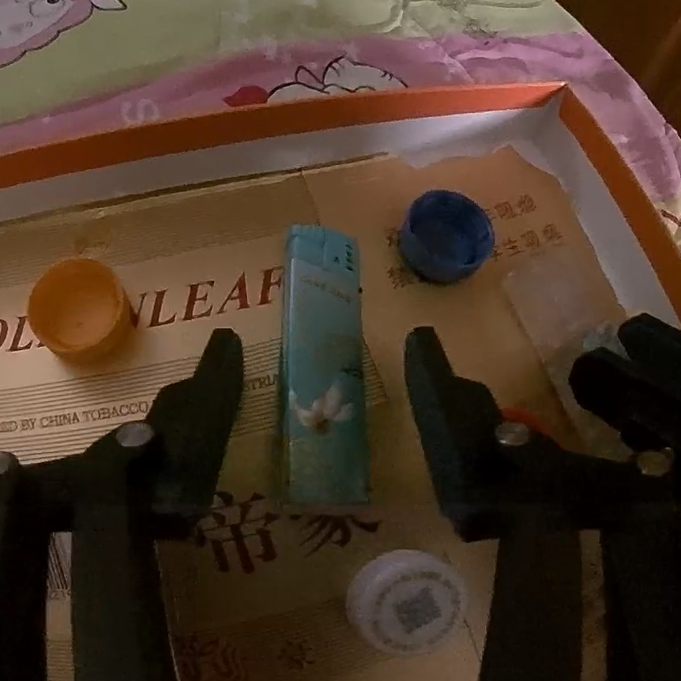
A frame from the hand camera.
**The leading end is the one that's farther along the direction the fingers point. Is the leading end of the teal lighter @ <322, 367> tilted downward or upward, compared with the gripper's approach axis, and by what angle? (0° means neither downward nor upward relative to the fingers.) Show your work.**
Ends: upper <321, 225>; lower <323, 508>
Axis, lower to upper (right, down, forward): x=-0.02, y=-0.93, z=0.37
Fingers: x=-0.03, y=-0.50, z=0.86
Result: 38° up.

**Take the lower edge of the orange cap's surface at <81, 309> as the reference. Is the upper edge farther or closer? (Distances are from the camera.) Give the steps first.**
Normal (right, down, forward): x=0.22, y=-0.17, z=-0.96
Result: Farther.

